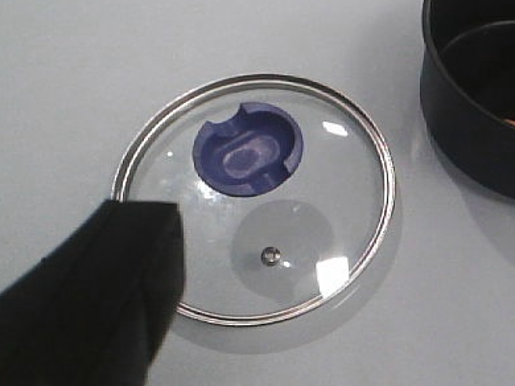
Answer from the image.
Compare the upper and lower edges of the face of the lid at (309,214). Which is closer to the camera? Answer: lower
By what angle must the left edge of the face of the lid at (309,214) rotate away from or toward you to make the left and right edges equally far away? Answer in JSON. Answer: {"turn": "toward", "degrees": 3}
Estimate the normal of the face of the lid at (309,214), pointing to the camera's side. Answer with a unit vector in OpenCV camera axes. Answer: [-0.12, -0.43, -0.90]
